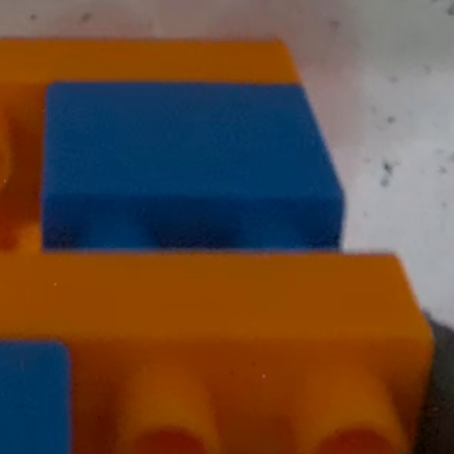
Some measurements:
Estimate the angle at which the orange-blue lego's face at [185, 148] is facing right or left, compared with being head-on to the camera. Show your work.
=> Normal (right, down, forward): [0.10, -0.72, -0.68]
Result: right by 7°
